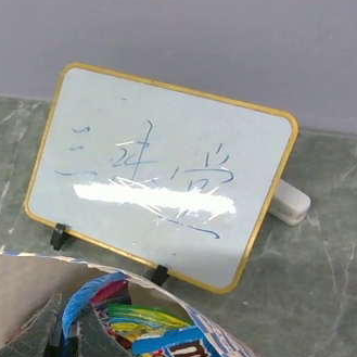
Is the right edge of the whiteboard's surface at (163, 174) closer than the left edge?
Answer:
Yes
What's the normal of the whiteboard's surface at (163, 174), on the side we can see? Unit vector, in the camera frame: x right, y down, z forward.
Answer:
x=-0.21, y=-0.09, z=-0.97
